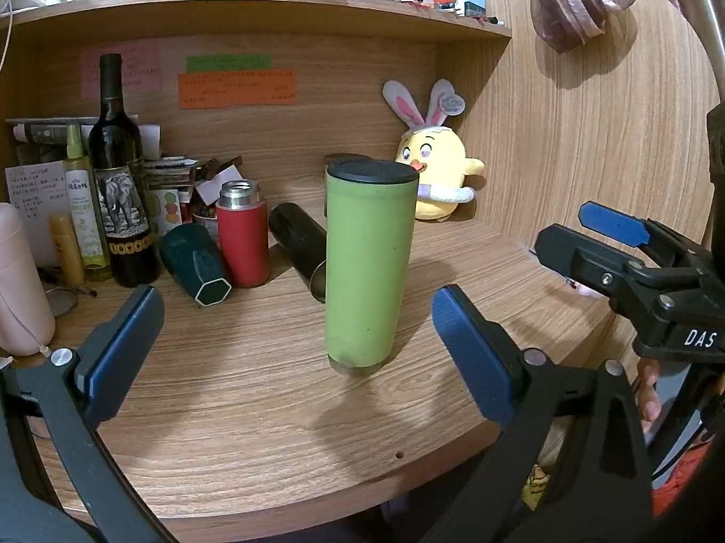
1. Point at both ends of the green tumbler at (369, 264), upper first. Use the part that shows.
(372, 157) and (359, 369)
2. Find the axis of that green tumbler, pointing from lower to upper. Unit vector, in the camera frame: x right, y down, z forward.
[0.04, -0.85, -0.53]
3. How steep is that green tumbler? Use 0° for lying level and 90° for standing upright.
88 deg
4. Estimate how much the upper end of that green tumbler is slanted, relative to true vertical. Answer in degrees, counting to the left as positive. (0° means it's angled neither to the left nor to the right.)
2
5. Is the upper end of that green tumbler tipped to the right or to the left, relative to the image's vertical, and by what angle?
right by 3 deg
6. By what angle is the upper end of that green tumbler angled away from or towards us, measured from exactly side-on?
towards by 34 deg
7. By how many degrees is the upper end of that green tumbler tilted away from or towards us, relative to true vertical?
towards by 1 deg
